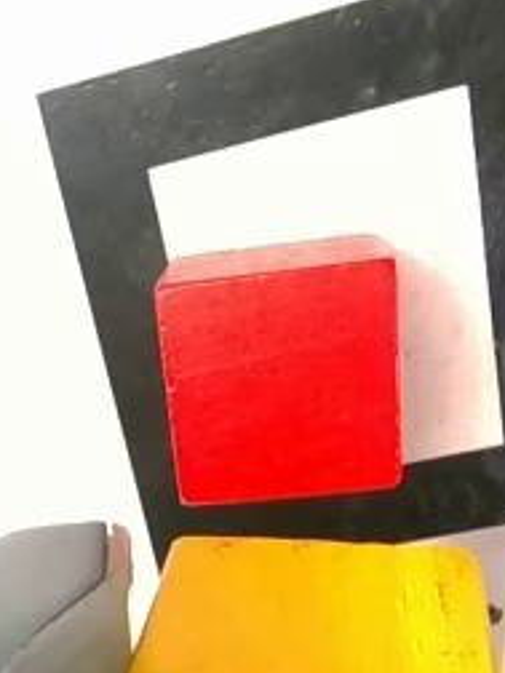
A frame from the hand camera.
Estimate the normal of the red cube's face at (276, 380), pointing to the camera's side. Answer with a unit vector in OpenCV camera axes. [0.00, 0.17, -0.98]
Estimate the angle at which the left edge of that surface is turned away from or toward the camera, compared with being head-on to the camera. toward the camera by 1°
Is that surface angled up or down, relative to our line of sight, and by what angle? down by 12°
